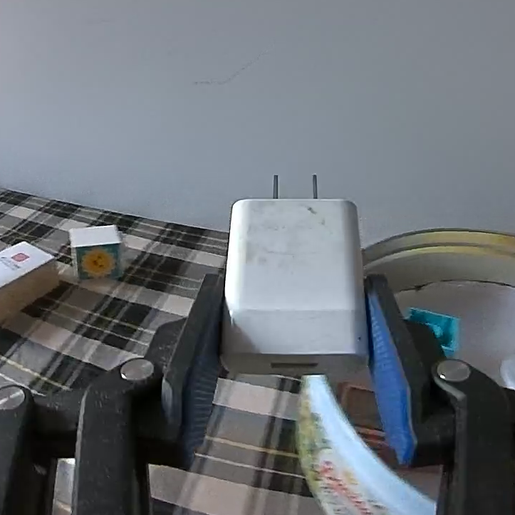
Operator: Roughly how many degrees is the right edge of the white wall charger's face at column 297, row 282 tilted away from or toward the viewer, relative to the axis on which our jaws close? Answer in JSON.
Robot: {"direction": "away", "degrees": 1}
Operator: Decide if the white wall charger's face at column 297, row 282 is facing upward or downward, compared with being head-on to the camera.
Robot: Up
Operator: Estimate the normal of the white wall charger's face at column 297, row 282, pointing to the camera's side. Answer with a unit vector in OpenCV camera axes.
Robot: (-0.05, -0.45, -0.89)
